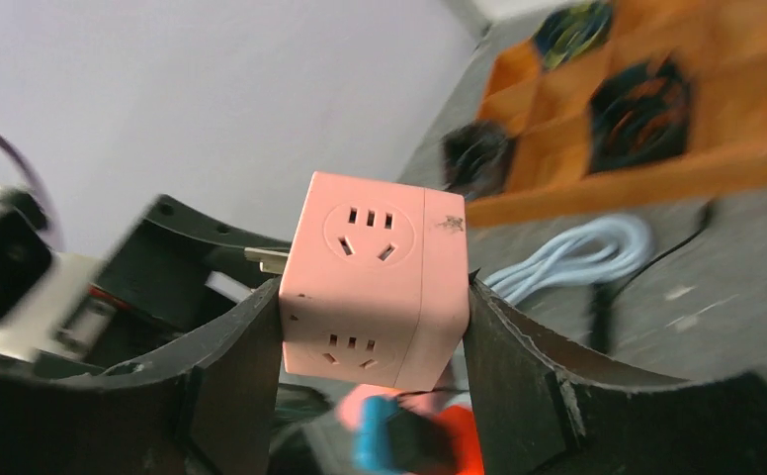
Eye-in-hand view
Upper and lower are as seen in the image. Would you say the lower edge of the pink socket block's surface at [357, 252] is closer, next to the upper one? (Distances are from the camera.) Yes
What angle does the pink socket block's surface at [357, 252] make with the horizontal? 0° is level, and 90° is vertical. 55 degrees
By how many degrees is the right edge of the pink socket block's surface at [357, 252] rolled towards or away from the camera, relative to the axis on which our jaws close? 8 degrees away from the camera
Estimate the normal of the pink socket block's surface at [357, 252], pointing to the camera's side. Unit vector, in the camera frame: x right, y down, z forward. x=0.14, y=-0.63, z=-0.76
